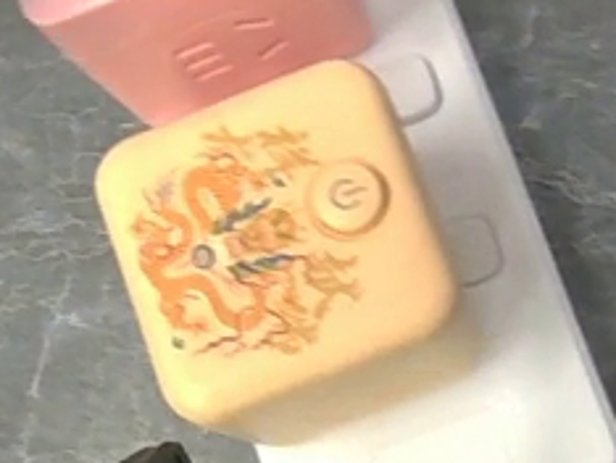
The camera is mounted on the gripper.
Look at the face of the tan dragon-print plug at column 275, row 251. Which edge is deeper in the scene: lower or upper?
upper
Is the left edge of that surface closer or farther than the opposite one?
farther
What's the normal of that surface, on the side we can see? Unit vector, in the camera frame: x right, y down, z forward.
(-0.22, -0.26, -0.94)
